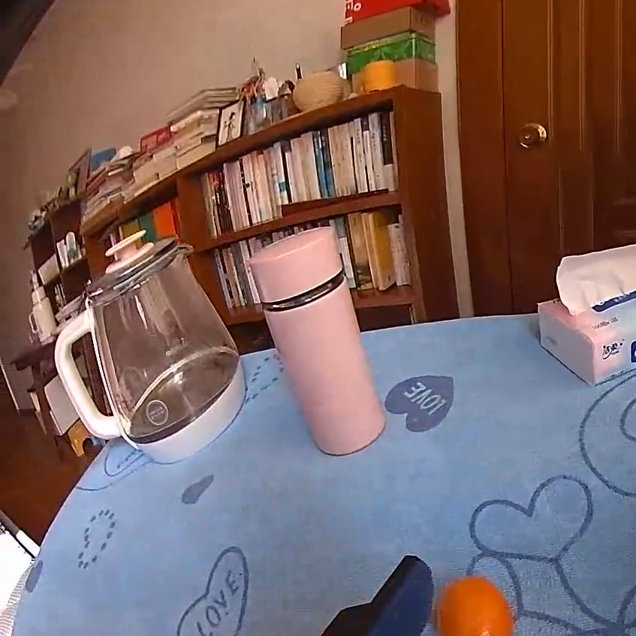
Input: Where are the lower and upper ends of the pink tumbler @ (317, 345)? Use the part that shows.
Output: (352, 452) and (292, 235)
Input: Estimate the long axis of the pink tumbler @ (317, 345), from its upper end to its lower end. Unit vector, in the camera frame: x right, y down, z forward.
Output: (0.27, 0.90, 0.34)
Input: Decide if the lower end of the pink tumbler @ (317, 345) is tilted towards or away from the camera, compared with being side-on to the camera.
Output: away
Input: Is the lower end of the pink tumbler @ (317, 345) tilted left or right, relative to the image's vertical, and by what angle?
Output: right by 16 degrees
